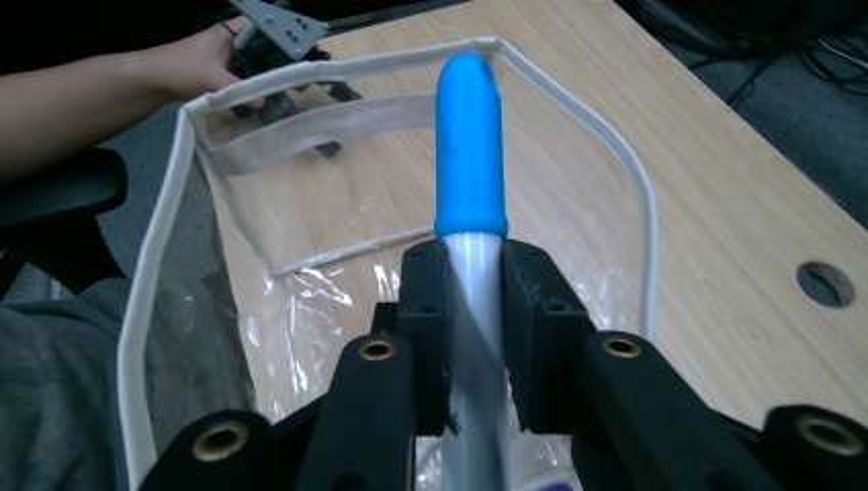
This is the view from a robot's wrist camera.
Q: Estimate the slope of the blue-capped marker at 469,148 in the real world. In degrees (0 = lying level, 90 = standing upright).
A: 13°
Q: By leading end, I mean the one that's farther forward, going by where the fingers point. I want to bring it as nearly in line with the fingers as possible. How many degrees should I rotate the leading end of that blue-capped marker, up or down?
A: turn it down by 55°
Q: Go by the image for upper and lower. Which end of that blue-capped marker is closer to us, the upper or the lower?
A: lower
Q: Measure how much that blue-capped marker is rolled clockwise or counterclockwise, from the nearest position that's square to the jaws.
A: clockwise by 2°
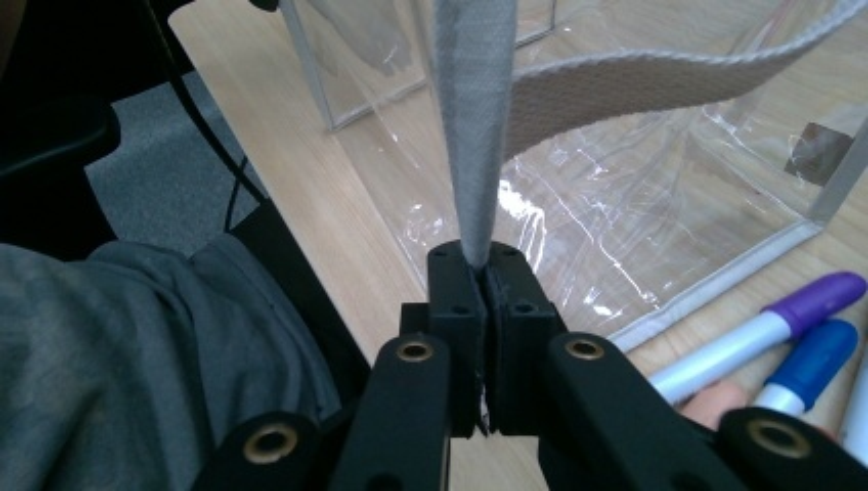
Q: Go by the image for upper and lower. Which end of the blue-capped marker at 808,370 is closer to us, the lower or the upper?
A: lower
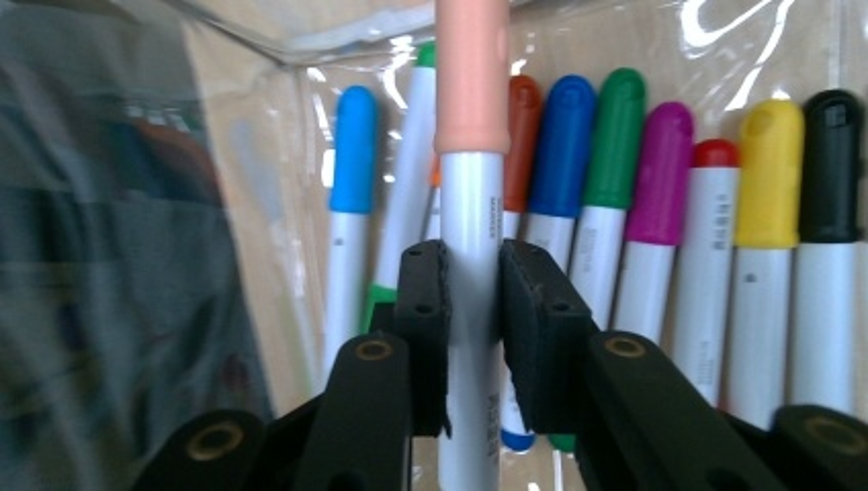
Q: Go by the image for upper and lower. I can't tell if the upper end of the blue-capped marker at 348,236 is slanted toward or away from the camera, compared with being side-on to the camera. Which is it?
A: toward
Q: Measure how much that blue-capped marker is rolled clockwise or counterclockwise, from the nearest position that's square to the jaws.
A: clockwise by 6°
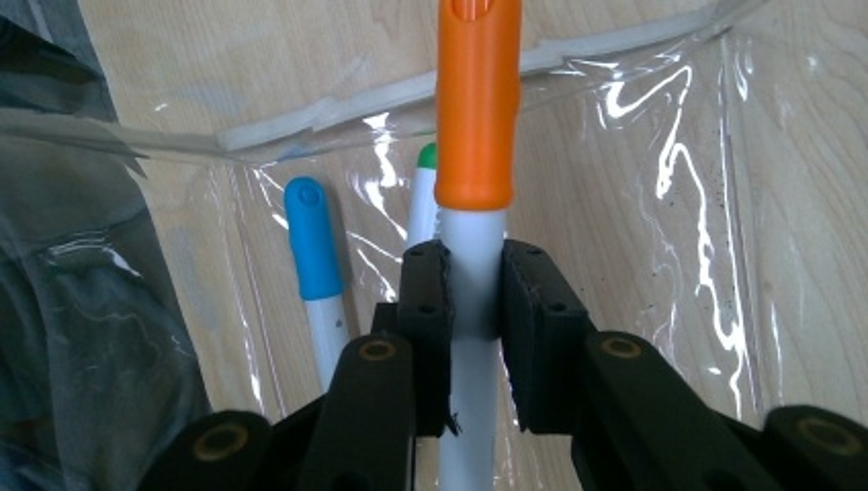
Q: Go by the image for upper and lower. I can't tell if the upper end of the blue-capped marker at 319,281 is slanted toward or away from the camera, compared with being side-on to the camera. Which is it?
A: toward
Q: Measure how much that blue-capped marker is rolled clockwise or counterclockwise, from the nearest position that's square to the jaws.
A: counterclockwise by 8°
